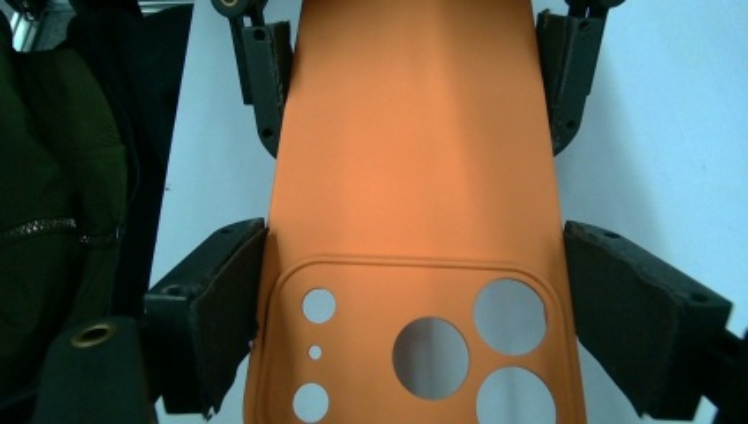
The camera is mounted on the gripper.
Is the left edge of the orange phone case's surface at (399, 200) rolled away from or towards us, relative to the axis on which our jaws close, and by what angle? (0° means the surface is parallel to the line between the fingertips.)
0 deg
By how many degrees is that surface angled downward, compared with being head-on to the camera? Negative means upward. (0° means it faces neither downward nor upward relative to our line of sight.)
-21
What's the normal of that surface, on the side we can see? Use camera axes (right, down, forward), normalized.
(0.01, -0.33, -0.94)
